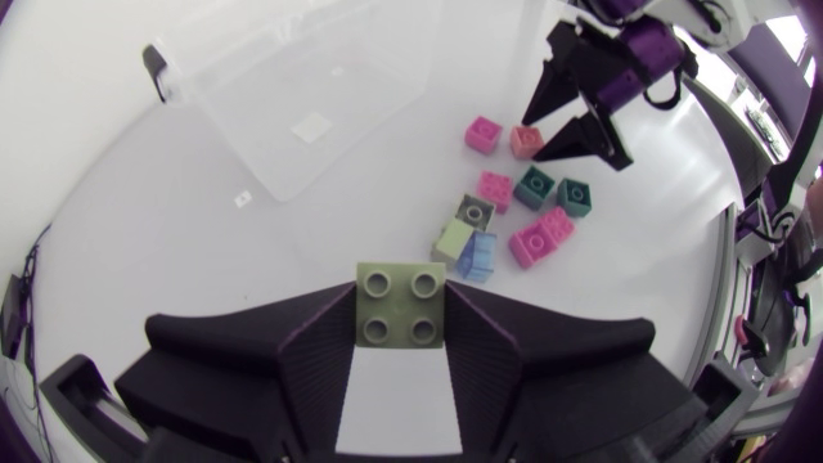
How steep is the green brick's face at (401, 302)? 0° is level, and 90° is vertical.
13°
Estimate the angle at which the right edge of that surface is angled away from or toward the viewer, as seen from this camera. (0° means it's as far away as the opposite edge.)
Away by 1°
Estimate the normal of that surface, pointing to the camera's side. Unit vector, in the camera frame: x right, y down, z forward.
x=0.05, y=-0.21, z=-0.98
